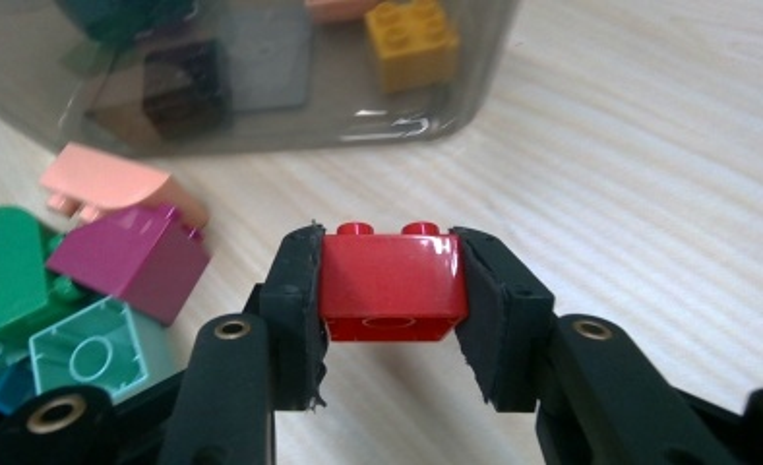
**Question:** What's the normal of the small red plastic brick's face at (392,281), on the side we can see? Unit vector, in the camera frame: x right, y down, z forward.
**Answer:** (0.06, -0.42, -0.91)

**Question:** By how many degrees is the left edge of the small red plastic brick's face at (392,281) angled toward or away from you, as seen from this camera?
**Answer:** toward by 5 degrees

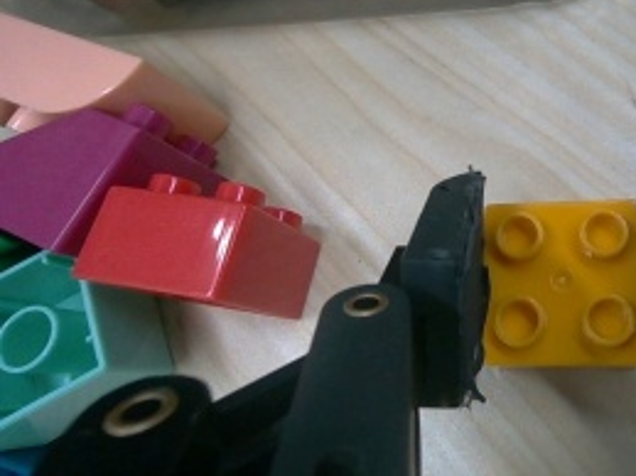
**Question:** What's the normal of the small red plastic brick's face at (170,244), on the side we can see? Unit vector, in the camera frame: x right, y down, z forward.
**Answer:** (-0.43, -0.31, -0.85)

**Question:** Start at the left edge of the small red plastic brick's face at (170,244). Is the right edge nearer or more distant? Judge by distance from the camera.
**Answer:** nearer

